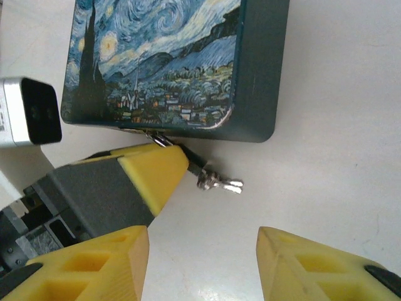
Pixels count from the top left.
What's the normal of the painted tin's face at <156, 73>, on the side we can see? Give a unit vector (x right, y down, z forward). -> x=-0.56, y=-0.09, z=-0.83
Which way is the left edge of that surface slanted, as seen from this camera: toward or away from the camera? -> away from the camera
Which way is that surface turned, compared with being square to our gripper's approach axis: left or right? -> left
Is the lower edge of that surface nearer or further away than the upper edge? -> nearer
